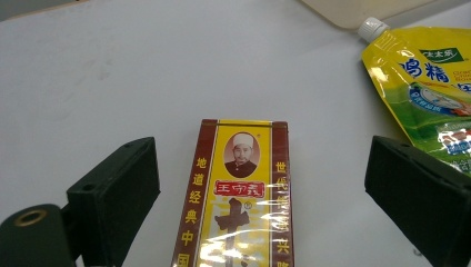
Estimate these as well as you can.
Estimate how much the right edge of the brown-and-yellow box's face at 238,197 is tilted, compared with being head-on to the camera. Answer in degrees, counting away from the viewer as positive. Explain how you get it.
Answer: Normal (right, down, forward): x=-0.04, y=-0.60, z=-0.80
Result: -2
